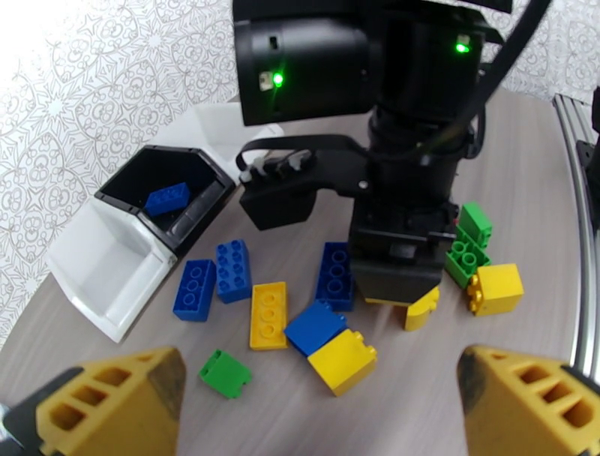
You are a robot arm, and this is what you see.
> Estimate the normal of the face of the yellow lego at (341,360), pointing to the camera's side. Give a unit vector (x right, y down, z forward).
[-0.20, -0.66, -0.73]
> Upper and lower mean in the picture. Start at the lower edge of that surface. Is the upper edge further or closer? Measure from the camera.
Further
